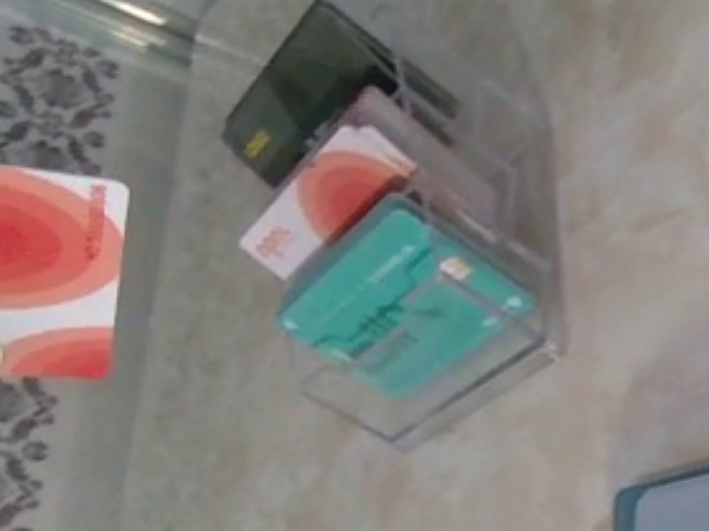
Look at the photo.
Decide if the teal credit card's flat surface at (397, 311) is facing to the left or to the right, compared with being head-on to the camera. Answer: Left
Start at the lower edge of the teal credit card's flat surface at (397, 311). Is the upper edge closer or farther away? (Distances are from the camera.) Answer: Closer
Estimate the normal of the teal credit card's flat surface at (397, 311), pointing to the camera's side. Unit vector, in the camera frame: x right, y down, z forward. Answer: (-0.36, 0.70, -0.61)
